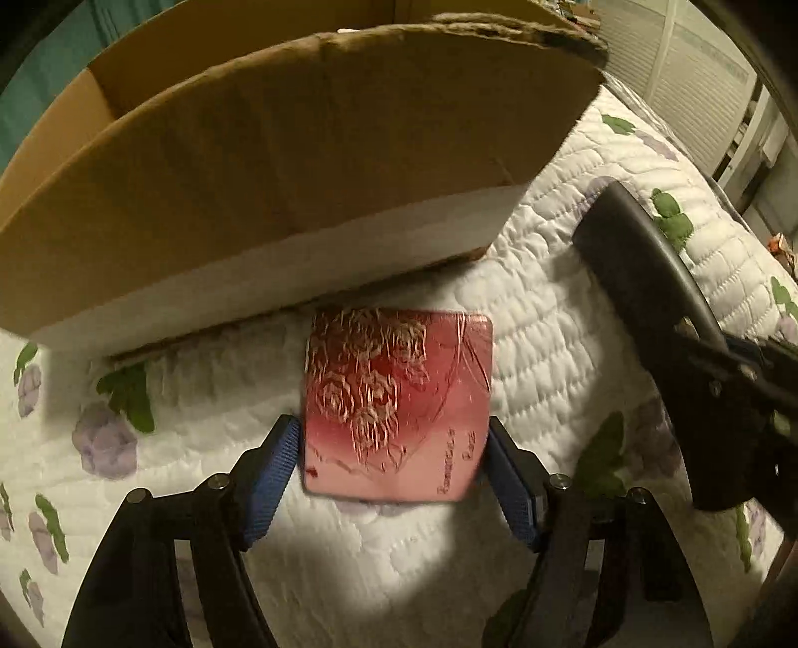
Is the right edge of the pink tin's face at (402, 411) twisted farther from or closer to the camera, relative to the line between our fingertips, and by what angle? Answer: 0 degrees
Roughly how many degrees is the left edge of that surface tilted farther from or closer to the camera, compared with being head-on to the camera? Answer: 3 degrees closer to the camera
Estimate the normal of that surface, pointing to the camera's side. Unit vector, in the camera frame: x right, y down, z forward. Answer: [0.05, -0.23, -0.97]
